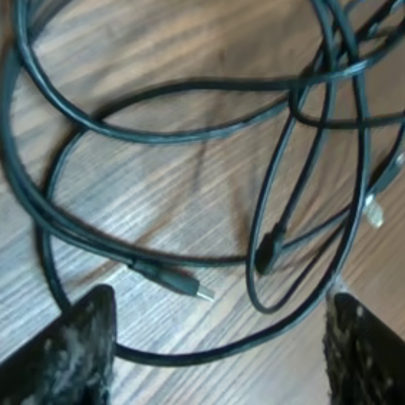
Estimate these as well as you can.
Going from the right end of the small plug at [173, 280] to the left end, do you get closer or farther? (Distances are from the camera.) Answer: Closer
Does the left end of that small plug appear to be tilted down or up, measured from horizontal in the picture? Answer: Up
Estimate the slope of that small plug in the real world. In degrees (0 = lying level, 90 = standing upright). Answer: 1°
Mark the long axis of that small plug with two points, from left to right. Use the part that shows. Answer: [131, 263] and [215, 297]
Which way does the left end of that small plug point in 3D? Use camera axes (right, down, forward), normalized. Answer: [-0.69, -0.39, -0.60]
